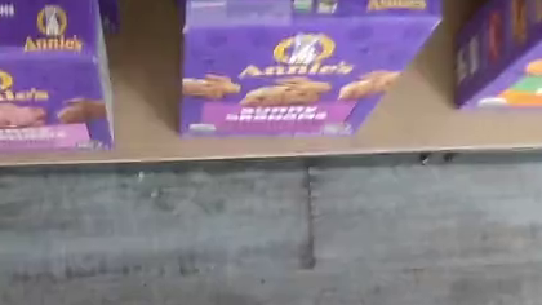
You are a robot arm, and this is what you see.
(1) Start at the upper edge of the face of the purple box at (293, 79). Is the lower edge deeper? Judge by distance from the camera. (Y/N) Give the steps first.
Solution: Normal (right, down, forward): [0.04, 0.96, -0.29]
Result: Y
